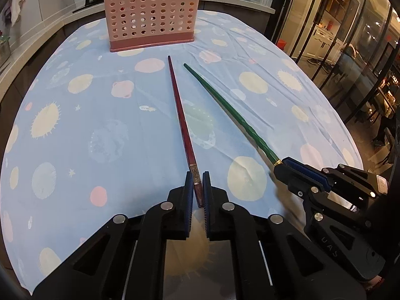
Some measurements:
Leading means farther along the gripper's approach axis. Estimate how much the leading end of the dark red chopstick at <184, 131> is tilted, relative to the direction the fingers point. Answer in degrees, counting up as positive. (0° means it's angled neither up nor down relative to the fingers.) 43
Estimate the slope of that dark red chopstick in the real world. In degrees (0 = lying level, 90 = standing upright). 0°
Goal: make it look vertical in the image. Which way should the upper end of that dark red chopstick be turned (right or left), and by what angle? Turn it 13° right
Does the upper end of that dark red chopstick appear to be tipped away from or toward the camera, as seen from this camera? Away
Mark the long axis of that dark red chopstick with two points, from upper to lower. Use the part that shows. <168, 55> and <203, 206>
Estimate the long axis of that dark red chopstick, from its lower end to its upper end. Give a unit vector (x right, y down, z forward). (-0.24, -0.87, 0.42)
